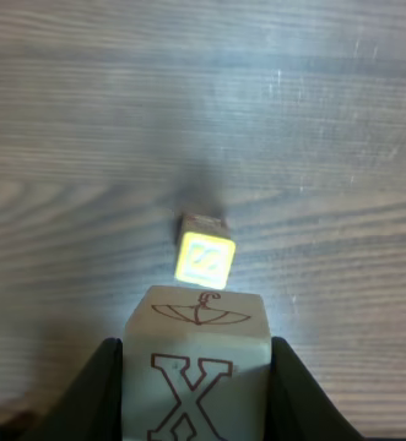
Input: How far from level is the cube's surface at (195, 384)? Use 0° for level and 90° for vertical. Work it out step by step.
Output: Normal (right, down, forward): (0.00, 0.10, -0.99)
Up: (0.06, 0.22, -0.97)
Result: 8 degrees
